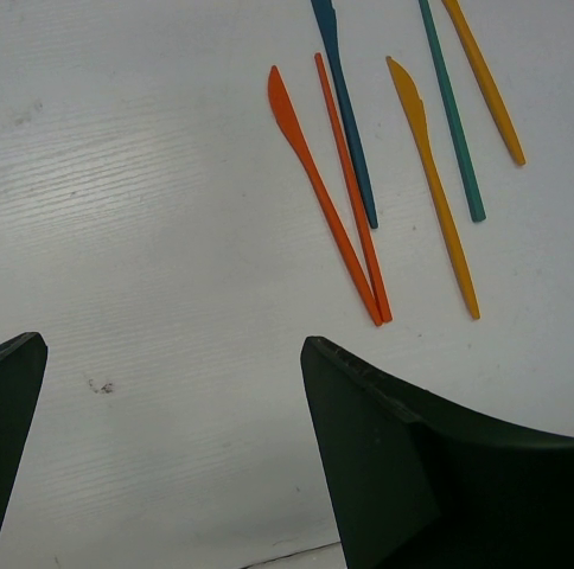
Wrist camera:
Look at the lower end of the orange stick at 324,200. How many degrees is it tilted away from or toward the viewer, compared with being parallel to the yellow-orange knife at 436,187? Away from the viewer by 3 deg.
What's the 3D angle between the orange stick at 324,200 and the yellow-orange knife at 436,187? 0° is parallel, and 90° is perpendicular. 8 deg.
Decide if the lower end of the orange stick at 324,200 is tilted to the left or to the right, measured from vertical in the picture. To the right.
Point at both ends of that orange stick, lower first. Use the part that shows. 380,325 and 265,71
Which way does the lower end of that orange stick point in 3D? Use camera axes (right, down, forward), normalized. [0.40, 0.91, 0.06]
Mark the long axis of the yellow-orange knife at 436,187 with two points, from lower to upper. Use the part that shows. 475,318 and 396,53
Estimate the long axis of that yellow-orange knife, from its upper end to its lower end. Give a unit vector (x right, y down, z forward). [0.27, 0.96, 0.02]
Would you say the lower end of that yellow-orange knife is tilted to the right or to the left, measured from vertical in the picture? To the right.
